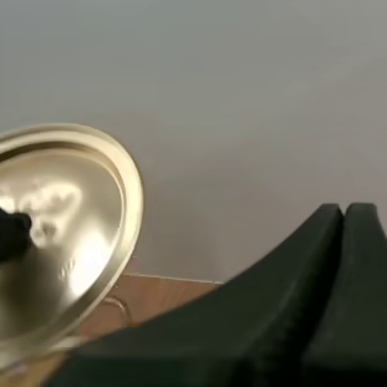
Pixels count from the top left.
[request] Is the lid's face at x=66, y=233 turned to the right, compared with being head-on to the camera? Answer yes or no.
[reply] no
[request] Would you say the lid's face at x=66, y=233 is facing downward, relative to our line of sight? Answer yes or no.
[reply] no
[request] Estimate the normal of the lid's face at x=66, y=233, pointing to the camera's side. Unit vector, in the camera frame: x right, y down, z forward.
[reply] [-0.27, -0.46, -0.85]
